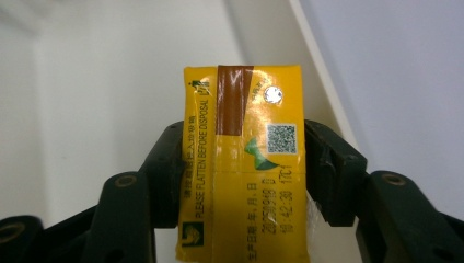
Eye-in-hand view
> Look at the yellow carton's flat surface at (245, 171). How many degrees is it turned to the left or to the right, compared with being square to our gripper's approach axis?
left by 3°
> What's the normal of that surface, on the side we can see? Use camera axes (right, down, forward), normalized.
x=-0.04, y=-0.21, z=-0.98
